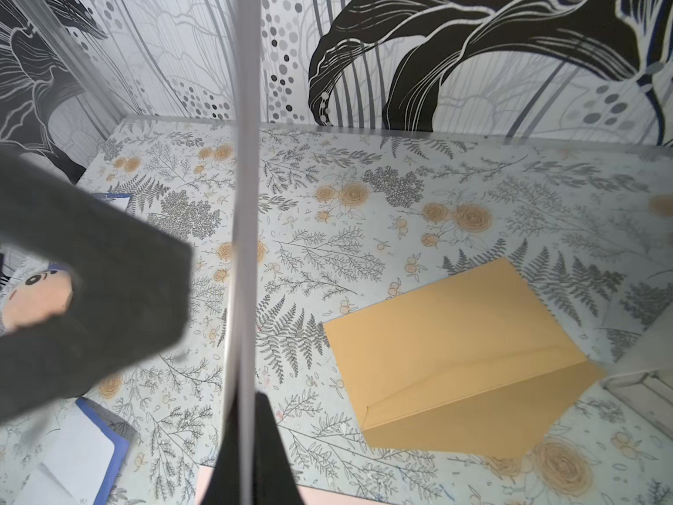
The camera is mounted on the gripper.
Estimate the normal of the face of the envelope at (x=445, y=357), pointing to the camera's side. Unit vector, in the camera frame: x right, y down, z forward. [-0.06, -0.45, -0.89]
